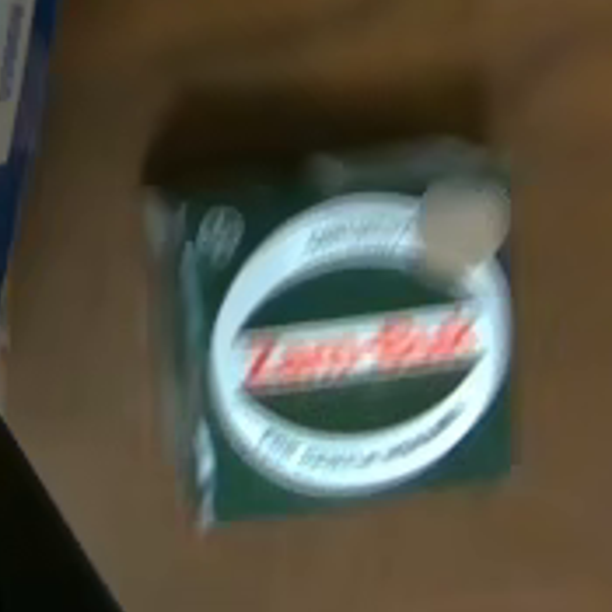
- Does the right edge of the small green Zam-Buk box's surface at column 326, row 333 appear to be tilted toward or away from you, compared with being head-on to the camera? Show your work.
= Normal (right, down, forward): x=0.36, y=0.30, z=-0.89
Result: Away from me.
